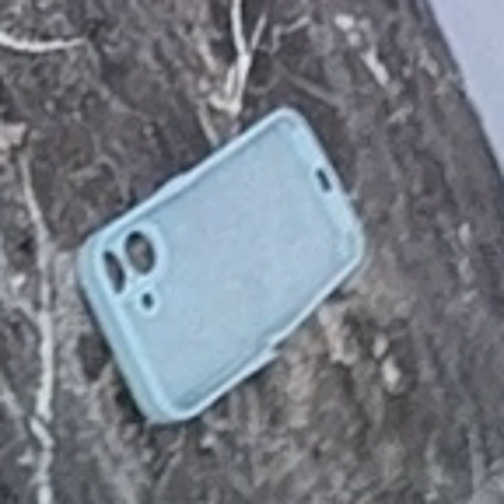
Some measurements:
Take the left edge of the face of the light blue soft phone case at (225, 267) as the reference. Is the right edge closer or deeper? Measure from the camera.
Deeper
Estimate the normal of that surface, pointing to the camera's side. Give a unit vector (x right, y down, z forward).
x=0.72, y=-0.32, z=-0.62
